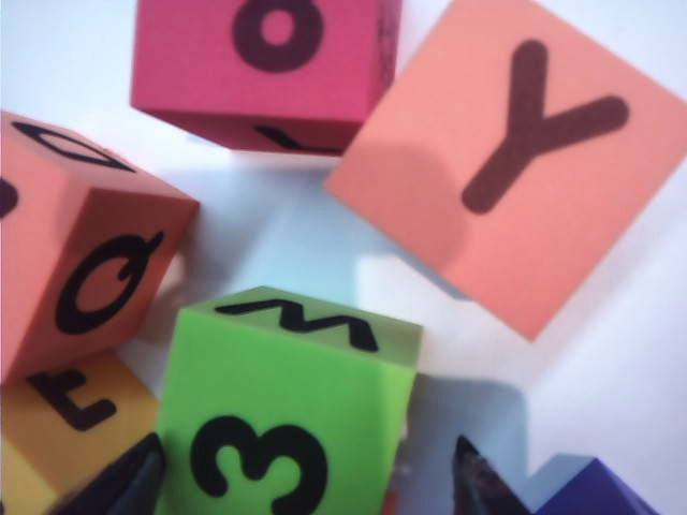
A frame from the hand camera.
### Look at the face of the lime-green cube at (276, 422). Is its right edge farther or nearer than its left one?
Nearer

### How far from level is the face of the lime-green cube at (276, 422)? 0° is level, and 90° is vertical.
1°

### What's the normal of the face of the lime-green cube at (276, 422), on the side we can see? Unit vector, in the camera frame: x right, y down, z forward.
(-0.17, 0.04, -0.98)

